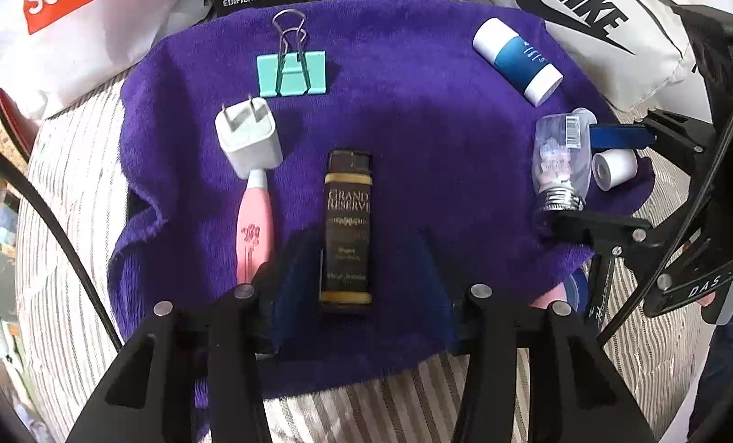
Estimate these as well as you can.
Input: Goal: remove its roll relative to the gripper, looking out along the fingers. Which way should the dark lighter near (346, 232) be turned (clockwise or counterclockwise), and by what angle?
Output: 0°
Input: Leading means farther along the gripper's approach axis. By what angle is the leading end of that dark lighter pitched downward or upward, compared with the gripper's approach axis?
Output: Up by 46°
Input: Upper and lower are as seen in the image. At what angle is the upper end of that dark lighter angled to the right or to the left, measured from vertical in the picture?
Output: Right by 1°
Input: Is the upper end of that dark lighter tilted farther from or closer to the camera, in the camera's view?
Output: Farther
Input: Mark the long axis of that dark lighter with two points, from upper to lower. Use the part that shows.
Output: (348, 149) and (344, 314)
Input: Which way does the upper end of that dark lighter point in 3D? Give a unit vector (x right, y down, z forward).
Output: [0.00, -0.95, 0.30]
